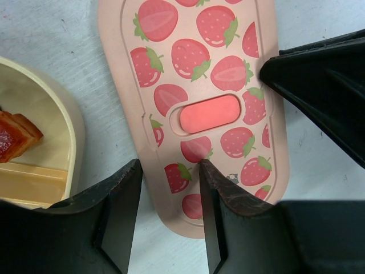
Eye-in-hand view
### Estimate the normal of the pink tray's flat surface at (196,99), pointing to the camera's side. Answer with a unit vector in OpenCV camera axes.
x=0.23, y=0.22, z=-0.95

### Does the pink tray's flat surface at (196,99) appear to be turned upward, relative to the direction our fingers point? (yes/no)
Yes.

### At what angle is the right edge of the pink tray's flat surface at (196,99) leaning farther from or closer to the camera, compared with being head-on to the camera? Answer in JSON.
{"direction": "farther", "degrees": 17}

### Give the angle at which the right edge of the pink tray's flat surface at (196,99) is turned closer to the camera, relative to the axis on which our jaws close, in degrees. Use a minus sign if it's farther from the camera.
-13

